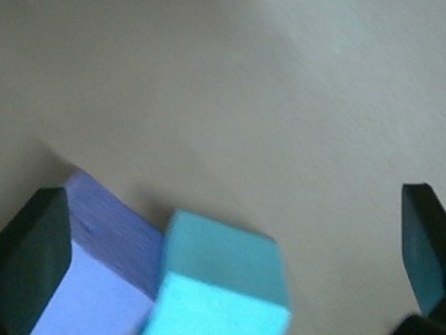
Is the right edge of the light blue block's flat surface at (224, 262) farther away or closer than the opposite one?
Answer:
Farther away
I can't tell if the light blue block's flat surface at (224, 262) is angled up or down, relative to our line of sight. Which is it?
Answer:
Up
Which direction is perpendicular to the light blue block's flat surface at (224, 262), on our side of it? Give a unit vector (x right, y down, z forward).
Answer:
x=0.36, y=-0.82, z=-0.44
